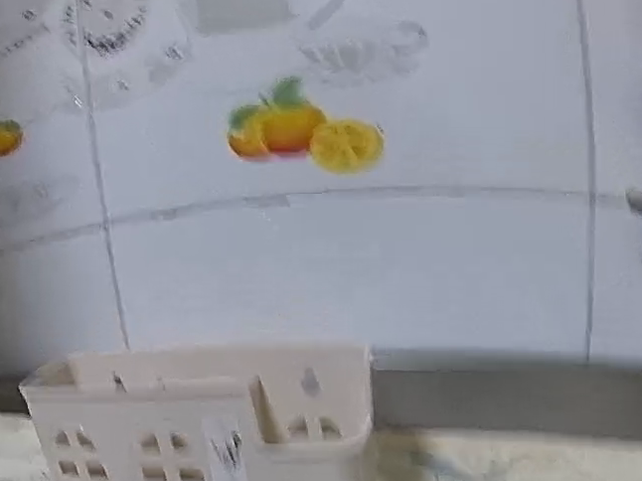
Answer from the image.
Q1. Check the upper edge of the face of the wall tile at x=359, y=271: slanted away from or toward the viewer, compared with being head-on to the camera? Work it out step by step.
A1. Normal (right, down, forward): x=-0.18, y=0.11, z=-0.98
Result: toward

